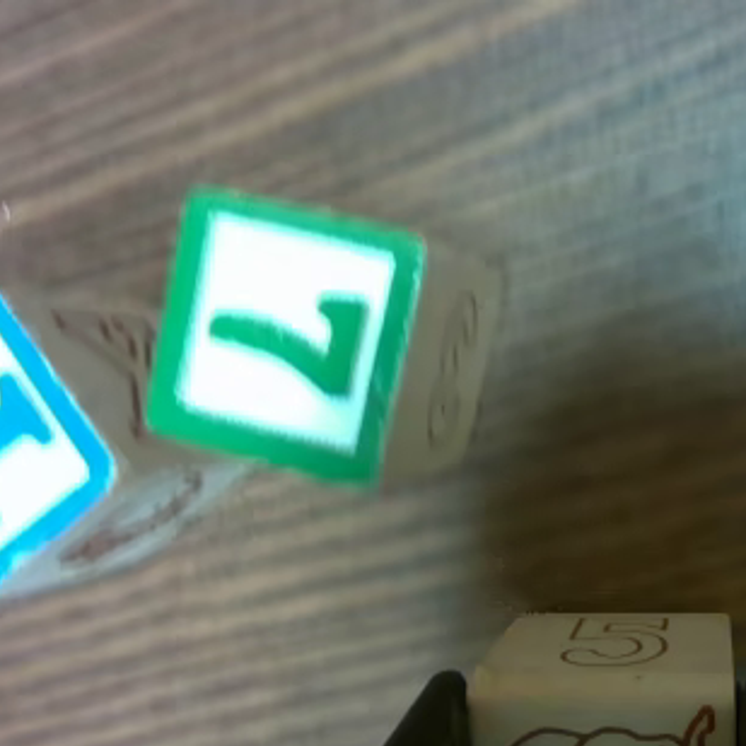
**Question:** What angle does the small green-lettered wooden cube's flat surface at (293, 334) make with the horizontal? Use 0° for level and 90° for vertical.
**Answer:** 1 deg

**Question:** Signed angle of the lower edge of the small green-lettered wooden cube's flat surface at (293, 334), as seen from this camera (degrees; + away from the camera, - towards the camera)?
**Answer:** -4

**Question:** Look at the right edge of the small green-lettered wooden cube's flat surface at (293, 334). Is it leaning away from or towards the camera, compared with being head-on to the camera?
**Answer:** Towards the camera

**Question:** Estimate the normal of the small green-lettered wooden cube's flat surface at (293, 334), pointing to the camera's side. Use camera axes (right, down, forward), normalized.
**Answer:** x=-0.42, y=-0.03, z=-0.91

